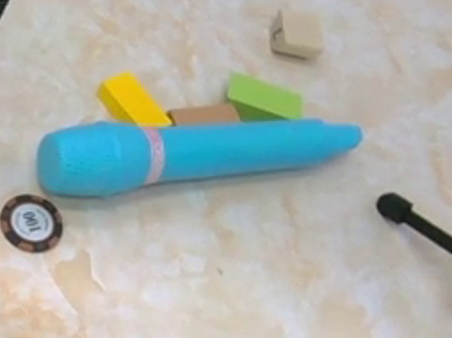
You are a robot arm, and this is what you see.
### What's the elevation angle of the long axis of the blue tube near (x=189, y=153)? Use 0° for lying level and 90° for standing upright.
4°

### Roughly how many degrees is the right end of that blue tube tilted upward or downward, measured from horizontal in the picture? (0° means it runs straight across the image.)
5° upward

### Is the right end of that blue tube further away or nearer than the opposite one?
further away

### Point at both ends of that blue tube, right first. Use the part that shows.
(x=362, y=138) and (x=37, y=166)

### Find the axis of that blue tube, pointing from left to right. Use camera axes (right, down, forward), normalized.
[0.76, -0.05, 0.65]

